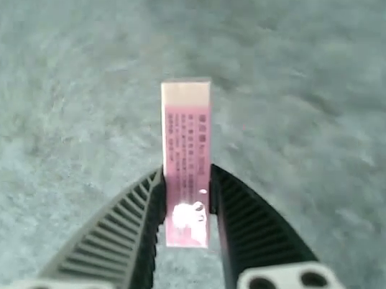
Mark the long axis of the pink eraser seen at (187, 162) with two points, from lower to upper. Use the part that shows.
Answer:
(188, 248) and (185, 79)
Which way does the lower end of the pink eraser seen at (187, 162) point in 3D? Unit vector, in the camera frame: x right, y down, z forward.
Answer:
(0.01, 0.94, 0.34)
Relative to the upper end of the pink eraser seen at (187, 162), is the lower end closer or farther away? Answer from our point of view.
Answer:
Farther away.
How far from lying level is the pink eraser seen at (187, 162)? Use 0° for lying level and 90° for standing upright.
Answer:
1°.
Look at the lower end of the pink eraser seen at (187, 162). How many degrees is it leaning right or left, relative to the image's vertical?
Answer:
1° right.
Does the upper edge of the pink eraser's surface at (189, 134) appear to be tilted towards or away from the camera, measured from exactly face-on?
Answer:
Towards.
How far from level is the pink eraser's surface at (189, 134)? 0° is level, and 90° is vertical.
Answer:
7°.
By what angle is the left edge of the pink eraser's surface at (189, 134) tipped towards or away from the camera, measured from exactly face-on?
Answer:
3° away.
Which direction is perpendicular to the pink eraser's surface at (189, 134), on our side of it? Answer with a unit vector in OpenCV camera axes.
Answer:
(-0.05, 0.37, -0.93)
